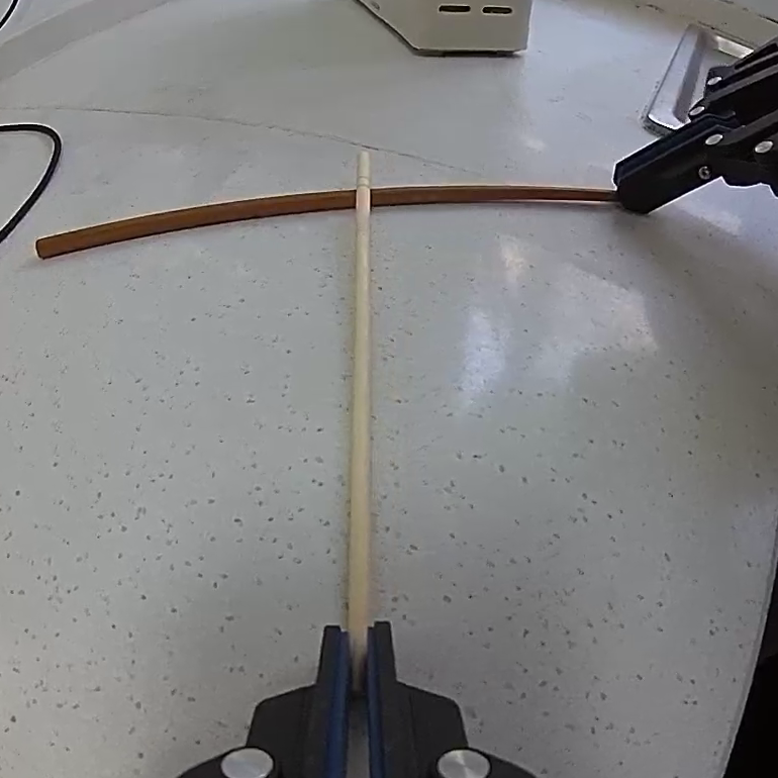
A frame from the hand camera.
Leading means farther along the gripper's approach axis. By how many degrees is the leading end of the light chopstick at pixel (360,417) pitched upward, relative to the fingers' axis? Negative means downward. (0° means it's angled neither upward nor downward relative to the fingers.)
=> 45
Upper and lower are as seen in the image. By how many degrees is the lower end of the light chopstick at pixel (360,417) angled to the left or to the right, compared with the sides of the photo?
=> To the left by 1 deg
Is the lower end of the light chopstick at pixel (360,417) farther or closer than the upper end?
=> Closer
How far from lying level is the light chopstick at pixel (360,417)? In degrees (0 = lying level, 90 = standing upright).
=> 1 deg
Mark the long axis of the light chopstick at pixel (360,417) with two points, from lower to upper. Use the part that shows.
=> (358,685) and (363,151)
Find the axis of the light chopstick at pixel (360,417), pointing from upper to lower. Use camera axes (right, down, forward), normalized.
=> [0.02, 0.77, -0.64]
